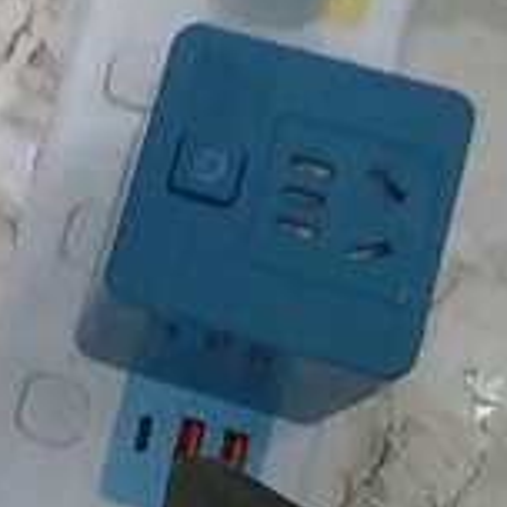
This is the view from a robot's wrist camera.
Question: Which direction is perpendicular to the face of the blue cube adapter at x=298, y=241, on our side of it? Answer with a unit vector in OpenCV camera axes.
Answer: x=0.21, y=-0.25, z=-0.94

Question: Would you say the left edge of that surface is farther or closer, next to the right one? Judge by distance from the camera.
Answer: Closer

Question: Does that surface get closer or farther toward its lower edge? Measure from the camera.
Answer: Closer

